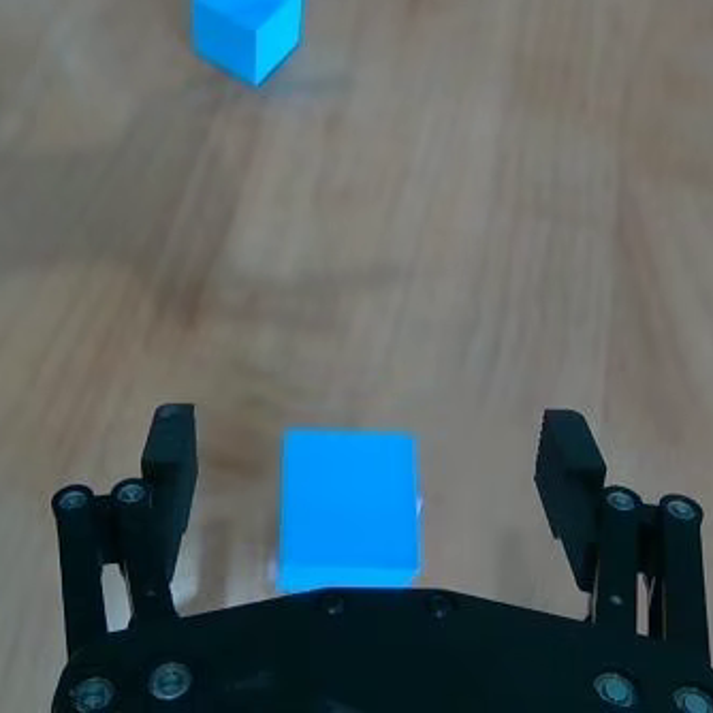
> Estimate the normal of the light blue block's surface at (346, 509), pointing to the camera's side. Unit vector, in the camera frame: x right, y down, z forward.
[0.07, -0.44, -0.89]
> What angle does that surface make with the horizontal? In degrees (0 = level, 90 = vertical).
4°
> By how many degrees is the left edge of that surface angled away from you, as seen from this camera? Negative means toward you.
-4
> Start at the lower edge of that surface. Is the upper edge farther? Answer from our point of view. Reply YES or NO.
YES
